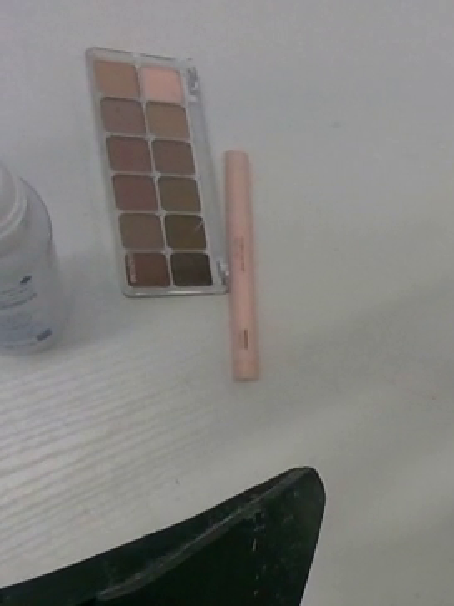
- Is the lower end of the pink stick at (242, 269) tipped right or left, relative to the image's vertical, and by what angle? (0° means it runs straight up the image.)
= 2 degrees right.
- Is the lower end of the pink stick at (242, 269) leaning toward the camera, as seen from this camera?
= Yes.
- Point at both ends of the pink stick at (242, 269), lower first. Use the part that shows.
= (247, 380) and (237, 150)
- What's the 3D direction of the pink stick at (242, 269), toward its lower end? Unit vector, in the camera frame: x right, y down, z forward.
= x=0.01, y=0.96, z=-0.27
